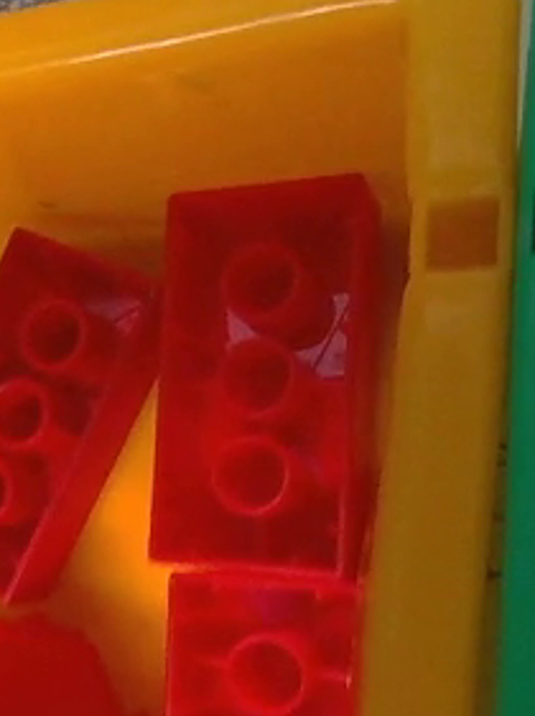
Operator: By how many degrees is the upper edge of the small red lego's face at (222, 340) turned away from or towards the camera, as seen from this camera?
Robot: 10 degrees away
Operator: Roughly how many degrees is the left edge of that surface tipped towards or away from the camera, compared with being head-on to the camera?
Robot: 18 degrees away
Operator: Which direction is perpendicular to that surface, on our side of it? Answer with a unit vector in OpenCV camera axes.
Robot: [-0.26, -0.15, -0.96]
